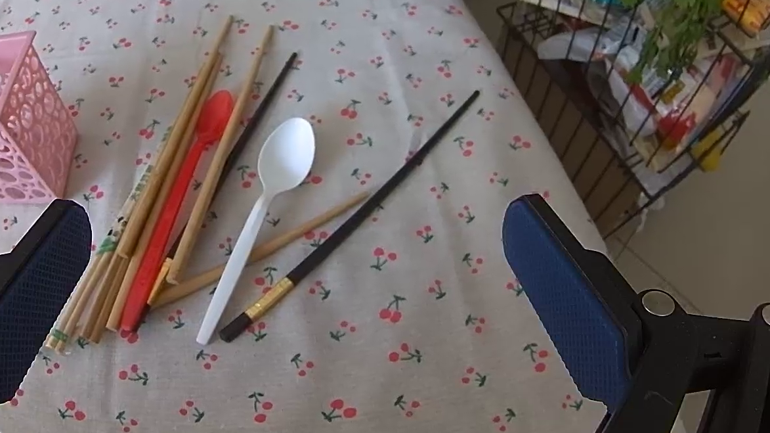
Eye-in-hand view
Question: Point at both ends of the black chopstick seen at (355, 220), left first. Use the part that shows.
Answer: (222, 339) and (478, 90)

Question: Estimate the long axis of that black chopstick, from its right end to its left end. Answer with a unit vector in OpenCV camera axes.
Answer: [-0.63, 0.66, -0.41]

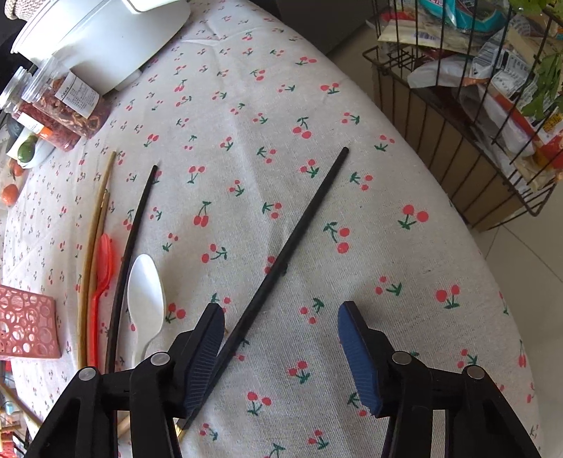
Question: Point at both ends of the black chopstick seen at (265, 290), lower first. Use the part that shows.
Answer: (182, 429) and (346, 147)

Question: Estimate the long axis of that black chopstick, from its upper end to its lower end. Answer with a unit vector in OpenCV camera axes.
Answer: [-0.50, 0.86, -0.12]

